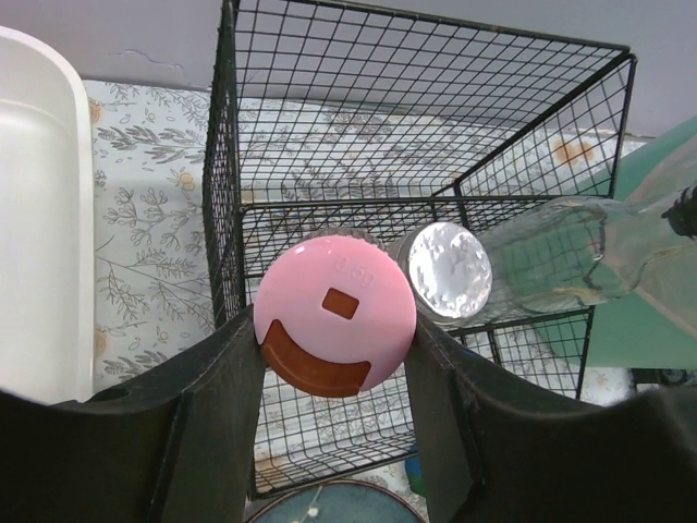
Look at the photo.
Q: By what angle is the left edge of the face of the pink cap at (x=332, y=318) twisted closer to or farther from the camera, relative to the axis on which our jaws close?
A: closer to the camera by 2 degrees
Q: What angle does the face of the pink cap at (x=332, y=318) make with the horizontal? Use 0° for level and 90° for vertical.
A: 25 degrees
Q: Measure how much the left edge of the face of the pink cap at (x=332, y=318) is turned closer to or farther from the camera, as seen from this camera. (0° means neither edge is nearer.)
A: 0 degrees
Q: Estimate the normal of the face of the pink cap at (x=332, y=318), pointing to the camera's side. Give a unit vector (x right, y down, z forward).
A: x=0.04, y=0.03, z=-1.00
